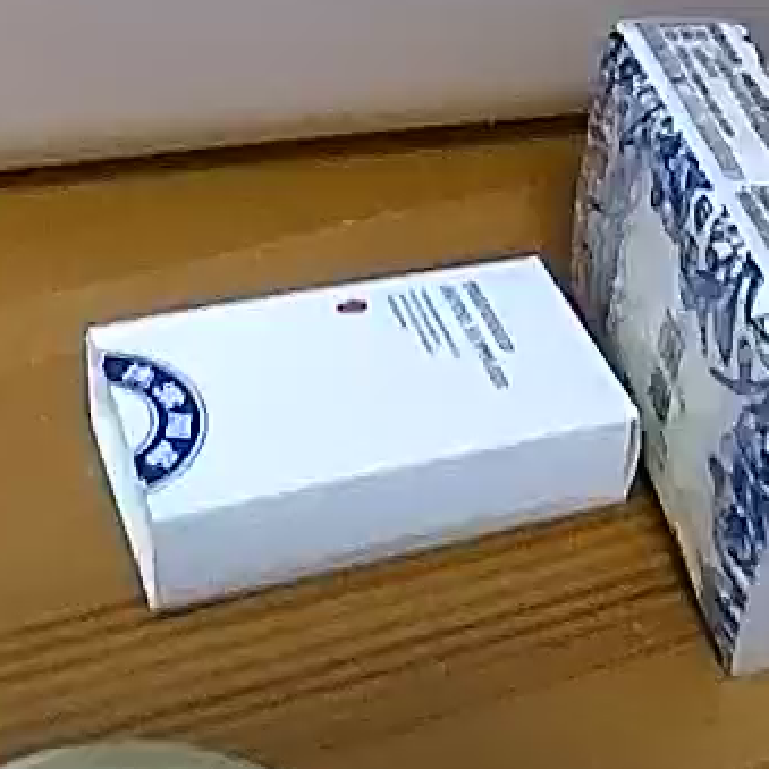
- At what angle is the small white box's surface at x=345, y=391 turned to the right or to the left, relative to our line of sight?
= 6° right
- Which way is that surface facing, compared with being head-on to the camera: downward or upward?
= Up
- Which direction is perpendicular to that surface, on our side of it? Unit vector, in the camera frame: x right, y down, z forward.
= (0.09, -0.69, -0.71)
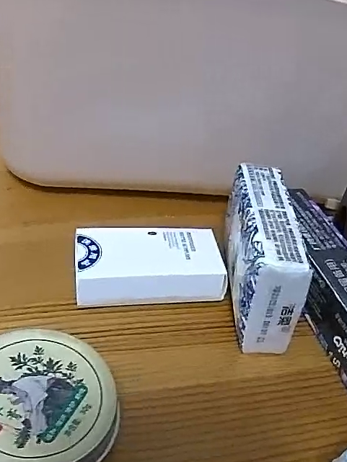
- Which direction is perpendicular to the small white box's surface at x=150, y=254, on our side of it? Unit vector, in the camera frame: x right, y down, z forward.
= (0.11, -0.77, -0.63)
